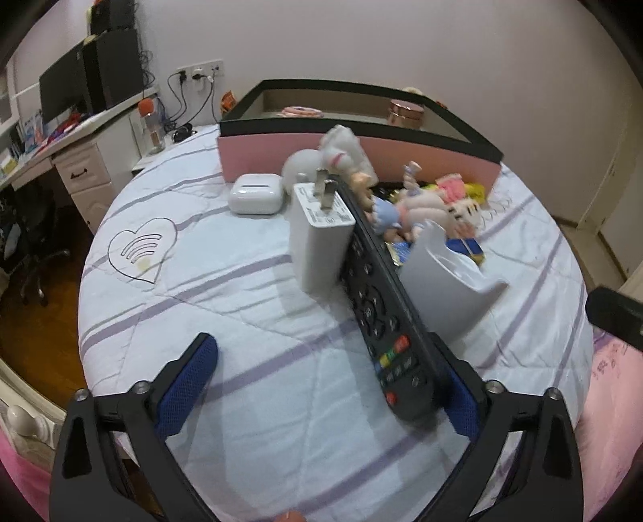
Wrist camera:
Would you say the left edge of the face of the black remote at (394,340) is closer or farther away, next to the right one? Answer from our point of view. farther away
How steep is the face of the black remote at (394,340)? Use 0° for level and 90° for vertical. 78 degrees
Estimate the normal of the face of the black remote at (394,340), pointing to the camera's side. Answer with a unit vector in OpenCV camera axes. (-0.92, 0.04, -0.39)
